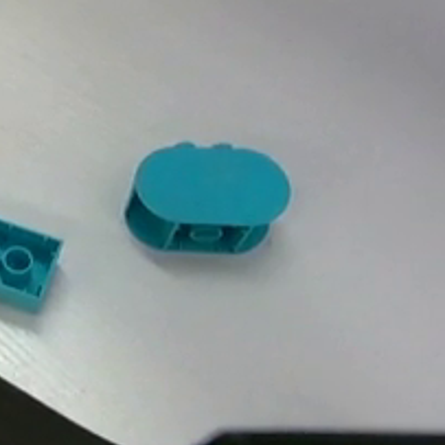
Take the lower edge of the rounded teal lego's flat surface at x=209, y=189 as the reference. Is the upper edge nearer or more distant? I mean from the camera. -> More distant.
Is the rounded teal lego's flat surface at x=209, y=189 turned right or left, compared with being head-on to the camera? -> Right.
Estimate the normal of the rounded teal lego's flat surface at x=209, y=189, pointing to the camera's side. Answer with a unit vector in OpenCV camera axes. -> [0.22, -0.45, -0.86]
